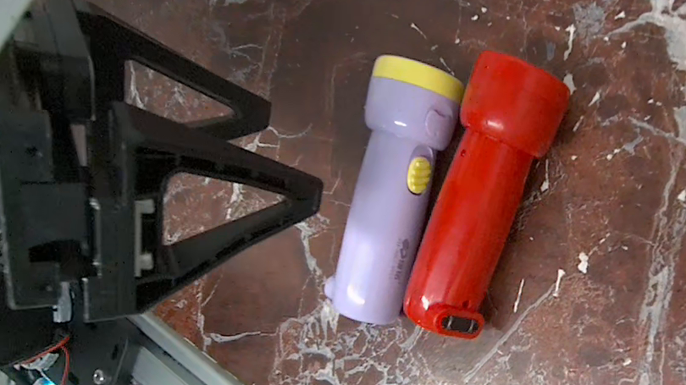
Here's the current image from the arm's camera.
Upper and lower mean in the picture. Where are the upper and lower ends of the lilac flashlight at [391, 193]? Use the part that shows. [422, 63] and [360, 321]
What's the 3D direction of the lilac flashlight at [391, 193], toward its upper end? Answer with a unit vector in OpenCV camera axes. (0.25, -0.97, -0.09)
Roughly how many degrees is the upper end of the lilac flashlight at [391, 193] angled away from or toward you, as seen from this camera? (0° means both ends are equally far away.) 4° toward me
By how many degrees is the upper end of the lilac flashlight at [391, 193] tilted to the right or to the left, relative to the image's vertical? 14° to the right
